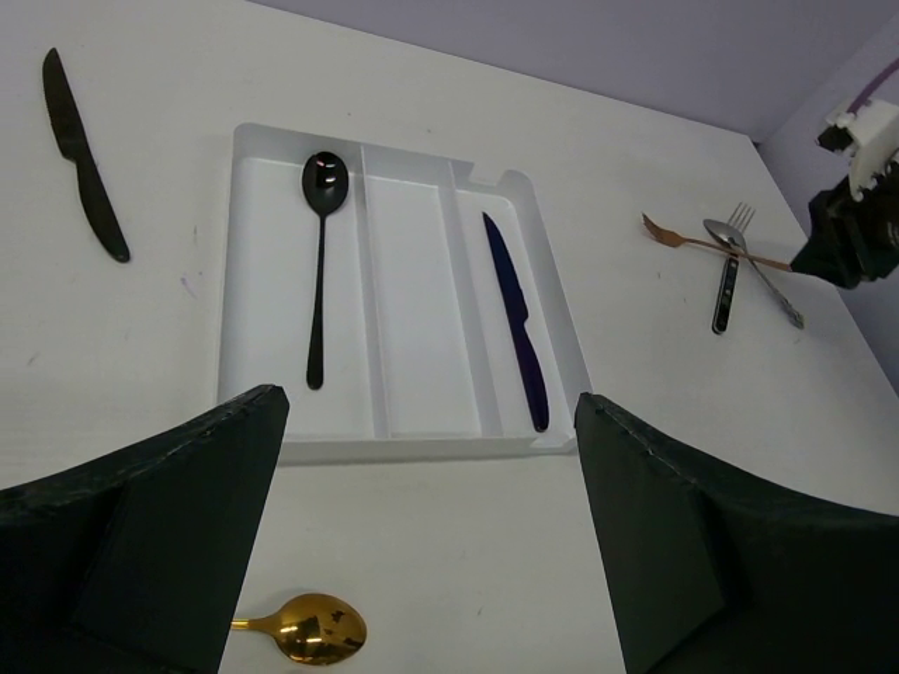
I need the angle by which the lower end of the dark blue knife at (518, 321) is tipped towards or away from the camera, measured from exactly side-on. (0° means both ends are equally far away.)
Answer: towards by 29°
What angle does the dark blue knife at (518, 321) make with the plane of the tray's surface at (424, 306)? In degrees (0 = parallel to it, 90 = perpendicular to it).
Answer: 0°
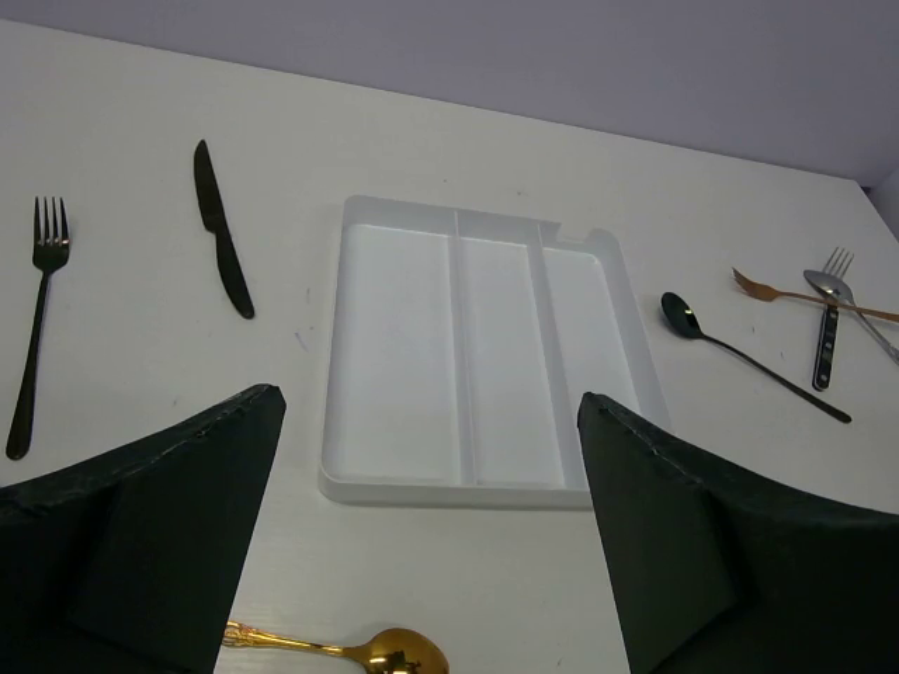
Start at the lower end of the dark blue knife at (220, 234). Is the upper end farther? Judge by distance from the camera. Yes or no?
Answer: yes
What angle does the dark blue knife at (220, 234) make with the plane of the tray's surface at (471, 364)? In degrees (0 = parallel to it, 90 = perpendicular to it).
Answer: 1°
